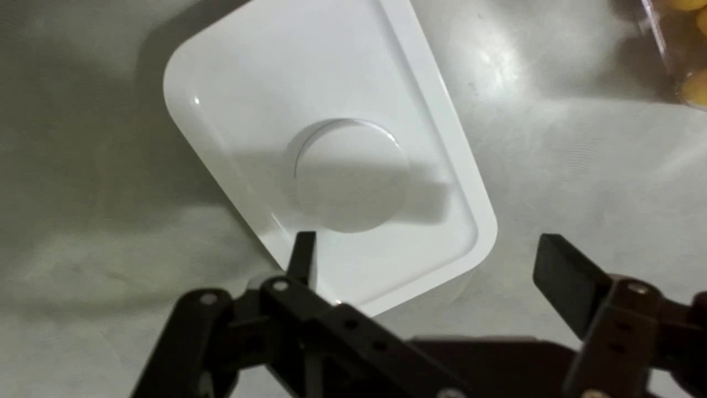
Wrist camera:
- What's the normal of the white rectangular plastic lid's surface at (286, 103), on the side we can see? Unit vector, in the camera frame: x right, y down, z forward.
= x=0.13, y=0.42, z=-0.90
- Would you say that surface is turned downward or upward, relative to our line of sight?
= down
